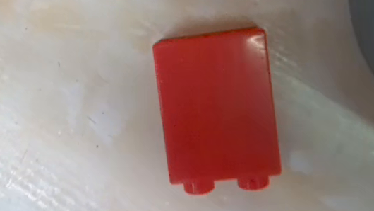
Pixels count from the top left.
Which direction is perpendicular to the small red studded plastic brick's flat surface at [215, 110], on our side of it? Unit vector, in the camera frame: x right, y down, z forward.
[-0.03, 0.19, -0.98]
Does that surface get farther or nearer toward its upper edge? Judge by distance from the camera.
Nearer.
